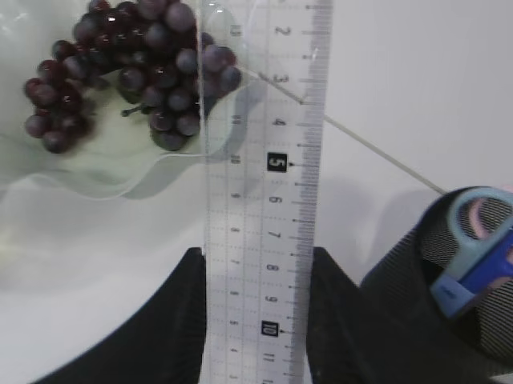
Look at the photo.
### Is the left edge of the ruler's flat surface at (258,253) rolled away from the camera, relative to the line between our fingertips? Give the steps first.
Normal (right, down, forward): x=-0.18, y=0.34, z=-0.93
Line between the fingertips: x=1.00, y=-0.01, z=0.02
Result: Yes

